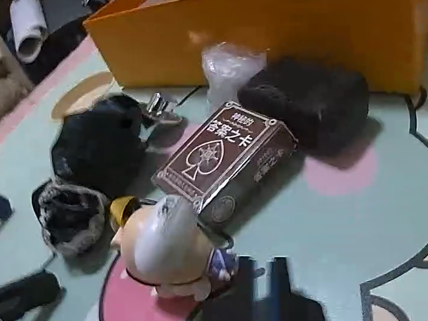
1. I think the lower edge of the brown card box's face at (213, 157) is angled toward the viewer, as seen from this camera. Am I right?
Yes.
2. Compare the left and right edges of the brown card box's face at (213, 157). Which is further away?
Left.
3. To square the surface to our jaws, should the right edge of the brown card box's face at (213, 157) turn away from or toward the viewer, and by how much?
Turn it away from the viewer by 21°.
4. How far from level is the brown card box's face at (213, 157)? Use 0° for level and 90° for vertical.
9°.
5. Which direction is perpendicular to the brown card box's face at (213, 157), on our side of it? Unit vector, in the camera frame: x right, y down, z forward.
x=-0.44, y=-0.56, z=-0.70
